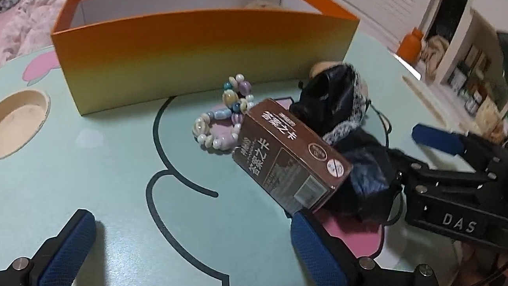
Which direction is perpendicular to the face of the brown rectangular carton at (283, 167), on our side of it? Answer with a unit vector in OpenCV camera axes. x=-0.66, y=0.47, z=-0.58
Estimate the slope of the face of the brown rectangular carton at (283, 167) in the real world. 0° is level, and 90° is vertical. 90°
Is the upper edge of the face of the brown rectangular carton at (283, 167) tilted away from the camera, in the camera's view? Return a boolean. False
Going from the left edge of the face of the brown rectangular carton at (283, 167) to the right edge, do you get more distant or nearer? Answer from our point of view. Nearer
